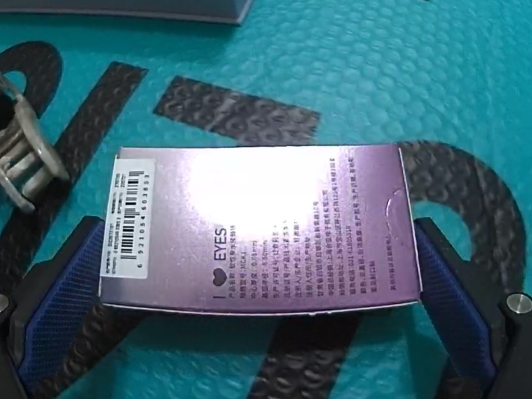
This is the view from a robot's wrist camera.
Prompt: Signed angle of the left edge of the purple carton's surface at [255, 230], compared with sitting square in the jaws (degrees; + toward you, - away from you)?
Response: -2

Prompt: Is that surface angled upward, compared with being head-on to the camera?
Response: Yes

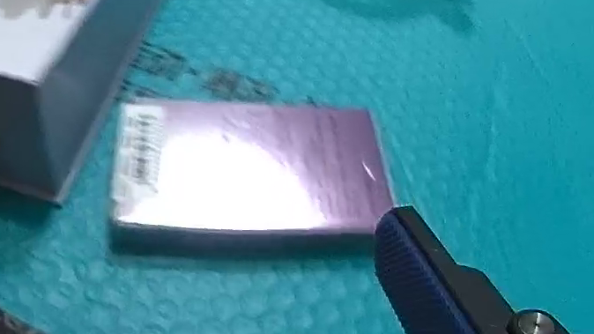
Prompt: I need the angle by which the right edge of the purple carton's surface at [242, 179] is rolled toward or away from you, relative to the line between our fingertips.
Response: Away by 2°

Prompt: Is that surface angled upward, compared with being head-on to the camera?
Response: Yes

